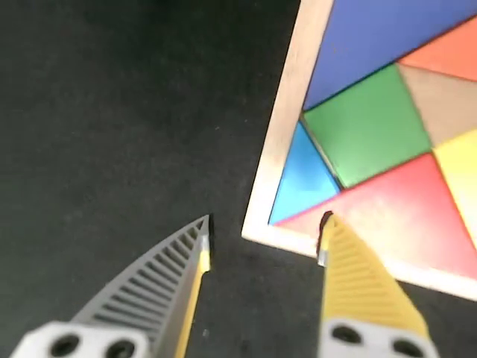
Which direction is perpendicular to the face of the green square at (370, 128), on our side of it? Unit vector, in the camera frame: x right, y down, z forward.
(-0.18, 0.42, -0.89)

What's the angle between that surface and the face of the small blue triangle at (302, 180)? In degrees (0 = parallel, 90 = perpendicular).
2 degrees

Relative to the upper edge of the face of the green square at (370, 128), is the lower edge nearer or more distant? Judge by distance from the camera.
more distant

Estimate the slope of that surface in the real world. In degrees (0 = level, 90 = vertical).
2 degrees

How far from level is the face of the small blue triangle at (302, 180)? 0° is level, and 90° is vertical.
2 degrees

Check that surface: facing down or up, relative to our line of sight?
down

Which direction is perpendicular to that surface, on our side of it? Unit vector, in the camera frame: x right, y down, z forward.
(-0.18, 0.39, -0.90)

